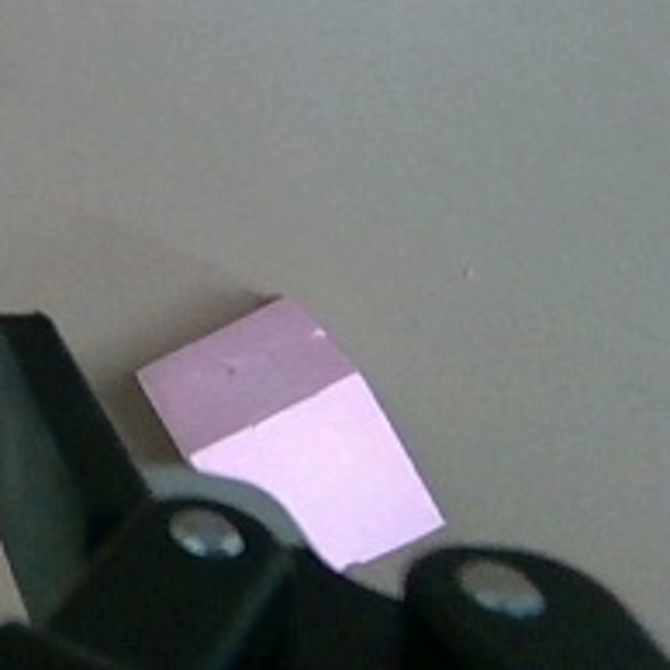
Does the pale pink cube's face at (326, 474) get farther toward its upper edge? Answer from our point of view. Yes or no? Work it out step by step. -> Normal (right, down, forward): [0.36, 0.39, -0.84]
Result: no
